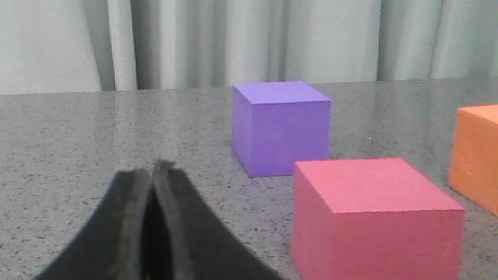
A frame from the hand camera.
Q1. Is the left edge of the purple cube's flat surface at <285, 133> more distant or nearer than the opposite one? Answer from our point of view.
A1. nearer

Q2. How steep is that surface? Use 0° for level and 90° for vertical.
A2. 90 degrees

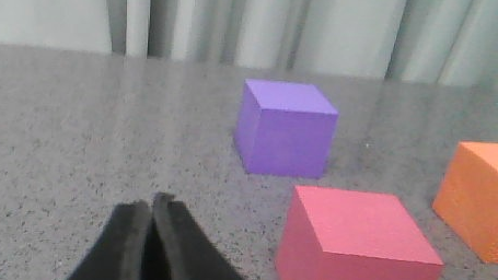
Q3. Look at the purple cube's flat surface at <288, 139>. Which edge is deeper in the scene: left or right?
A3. the right edge

